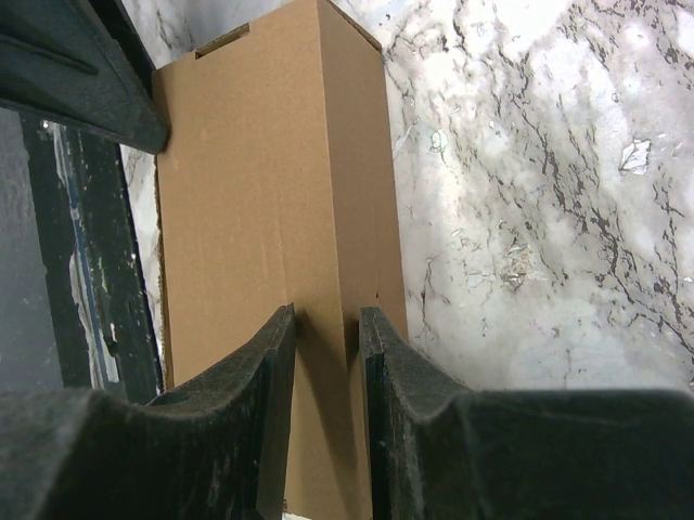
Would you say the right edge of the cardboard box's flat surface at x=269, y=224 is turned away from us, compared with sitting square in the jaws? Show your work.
Normal (right, down, forward): x=-0.52, y=0.03, z=-0.85
Line between the fingertips: x=1.00, y=-0.01, z=0.01
Result: no
